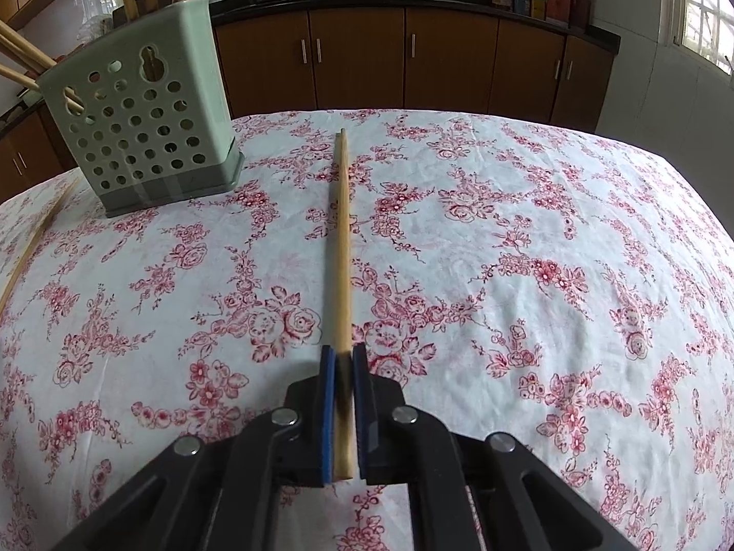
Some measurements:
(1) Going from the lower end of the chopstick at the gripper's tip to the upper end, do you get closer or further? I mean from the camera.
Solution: Further
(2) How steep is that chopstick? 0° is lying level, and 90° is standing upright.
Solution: 1 degree
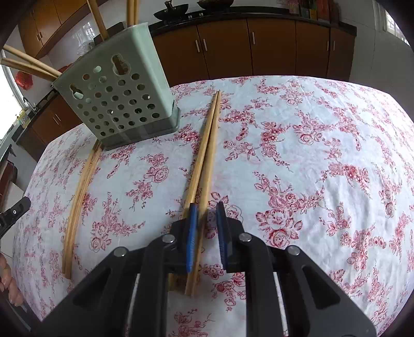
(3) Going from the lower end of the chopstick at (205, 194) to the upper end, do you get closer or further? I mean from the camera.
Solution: Further
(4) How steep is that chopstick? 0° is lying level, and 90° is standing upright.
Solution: 1 degree
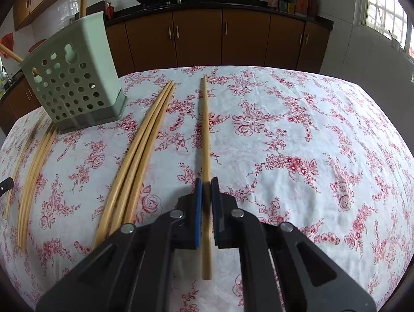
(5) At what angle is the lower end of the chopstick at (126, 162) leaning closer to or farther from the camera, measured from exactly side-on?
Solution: Closer to the camera by 35 degrees
